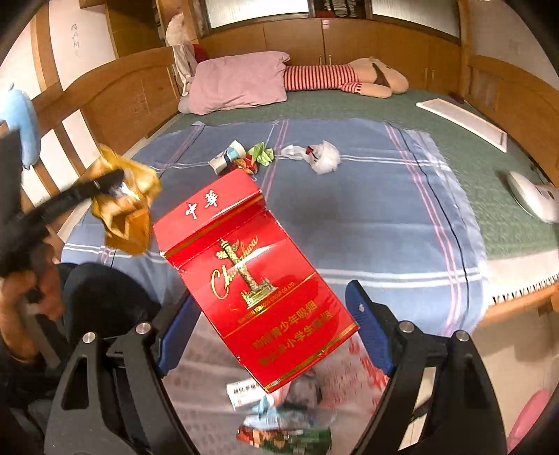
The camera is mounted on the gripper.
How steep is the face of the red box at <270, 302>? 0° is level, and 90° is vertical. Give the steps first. Normal (right, down, forward): [0.04, -0.29, -0.96]
Up: [-0.13, -0.66, -0.74]
Result: 27°
